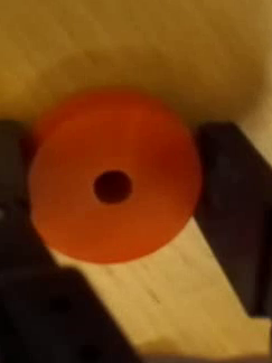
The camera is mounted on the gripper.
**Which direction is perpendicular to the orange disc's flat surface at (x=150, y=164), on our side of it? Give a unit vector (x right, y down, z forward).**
(0.24, 0.31, -0.92)

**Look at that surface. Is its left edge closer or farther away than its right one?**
closer

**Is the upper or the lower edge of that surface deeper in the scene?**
lower

